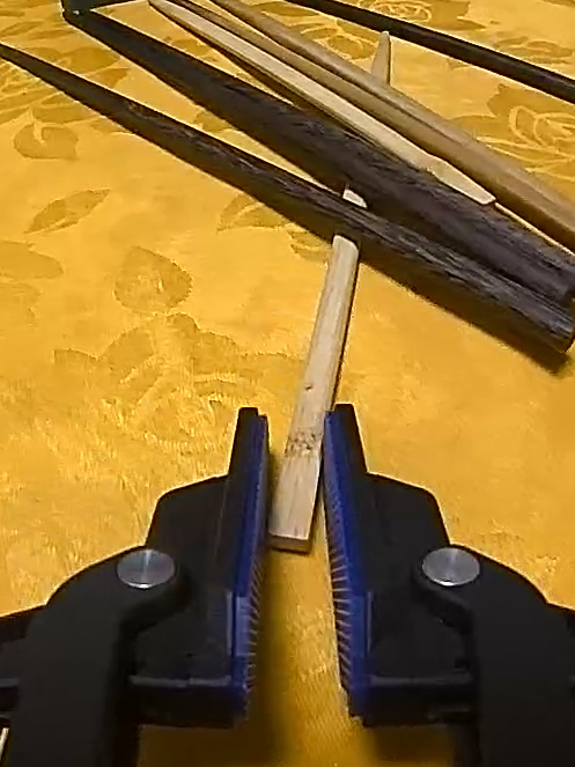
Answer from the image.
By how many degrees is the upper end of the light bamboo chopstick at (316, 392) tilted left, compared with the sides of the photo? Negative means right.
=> -12
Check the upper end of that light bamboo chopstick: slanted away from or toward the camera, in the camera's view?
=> away
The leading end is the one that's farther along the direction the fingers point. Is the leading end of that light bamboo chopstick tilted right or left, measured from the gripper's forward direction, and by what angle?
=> right by 13°
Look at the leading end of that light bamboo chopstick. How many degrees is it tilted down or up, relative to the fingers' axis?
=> up by 27°
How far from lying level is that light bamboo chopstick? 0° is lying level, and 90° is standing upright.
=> 0°
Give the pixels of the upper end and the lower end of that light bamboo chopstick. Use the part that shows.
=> (349, 234) and (281, 548)
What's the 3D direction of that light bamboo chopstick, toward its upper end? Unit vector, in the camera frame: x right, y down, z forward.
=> x=0.19, y=-0.78, z=0.60
